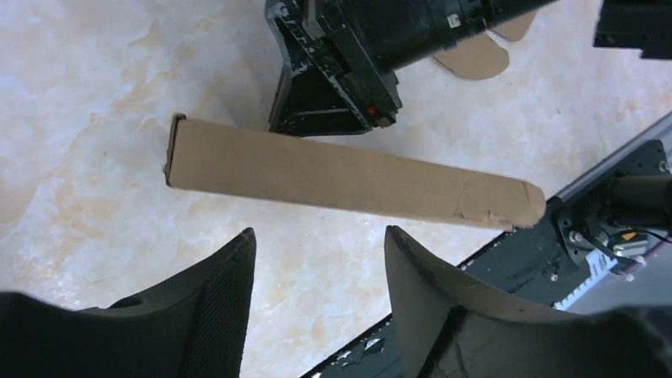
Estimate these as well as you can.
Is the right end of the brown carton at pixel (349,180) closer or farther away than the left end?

farther away

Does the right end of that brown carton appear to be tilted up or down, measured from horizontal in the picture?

down

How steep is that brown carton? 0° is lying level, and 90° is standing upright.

2°

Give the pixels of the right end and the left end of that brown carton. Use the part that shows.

(544,210) and (167,152)

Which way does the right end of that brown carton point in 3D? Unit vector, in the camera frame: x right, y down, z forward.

(0.93, 0.13, 0.35)

